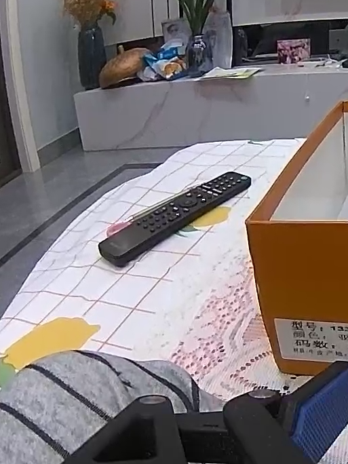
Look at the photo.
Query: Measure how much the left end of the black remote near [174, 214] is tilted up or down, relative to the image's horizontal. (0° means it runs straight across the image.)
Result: 30° down
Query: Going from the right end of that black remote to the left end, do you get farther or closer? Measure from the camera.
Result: closer
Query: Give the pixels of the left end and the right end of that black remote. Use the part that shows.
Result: [102, 258] and [248, 174]
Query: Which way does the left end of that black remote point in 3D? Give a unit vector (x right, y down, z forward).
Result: x=-0.74, y=0.42, z=-0.53
